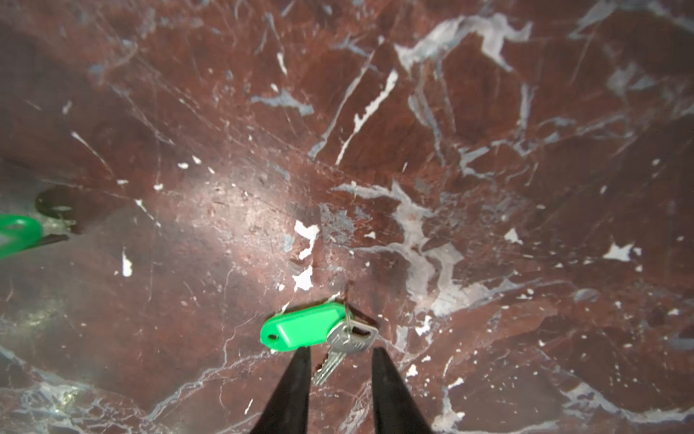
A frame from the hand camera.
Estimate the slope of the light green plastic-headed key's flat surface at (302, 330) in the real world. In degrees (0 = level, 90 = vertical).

3°

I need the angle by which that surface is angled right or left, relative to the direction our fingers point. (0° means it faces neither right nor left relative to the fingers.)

2° left

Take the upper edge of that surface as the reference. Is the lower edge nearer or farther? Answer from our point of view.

farther

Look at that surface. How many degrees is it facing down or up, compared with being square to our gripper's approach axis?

6° up

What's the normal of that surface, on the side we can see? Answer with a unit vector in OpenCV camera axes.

x=0.01, y=0.35, z=-0.94

